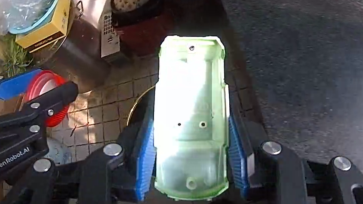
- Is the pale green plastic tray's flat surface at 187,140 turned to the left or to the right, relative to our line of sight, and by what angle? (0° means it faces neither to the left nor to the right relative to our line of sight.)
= to the left by 4°
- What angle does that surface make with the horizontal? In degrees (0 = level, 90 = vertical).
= 11°
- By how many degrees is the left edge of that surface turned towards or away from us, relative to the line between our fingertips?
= away from us by 3°
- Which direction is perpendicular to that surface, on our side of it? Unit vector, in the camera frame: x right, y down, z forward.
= [-0.10, -0.23, -0.97]
